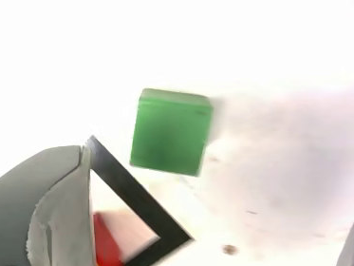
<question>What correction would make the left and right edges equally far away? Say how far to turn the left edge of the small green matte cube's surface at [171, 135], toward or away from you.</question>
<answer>Turn it away from me by 1 degree.</answer>
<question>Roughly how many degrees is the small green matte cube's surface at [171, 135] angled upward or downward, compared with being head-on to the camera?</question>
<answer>Downward by 17 degrees.</answer>
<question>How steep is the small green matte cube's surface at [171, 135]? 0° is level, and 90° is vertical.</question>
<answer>2 degrees.</answer>
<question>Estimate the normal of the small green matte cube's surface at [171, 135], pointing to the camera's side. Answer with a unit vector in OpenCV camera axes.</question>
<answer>x=0.03, y=0.28, z=-0.96</answer>
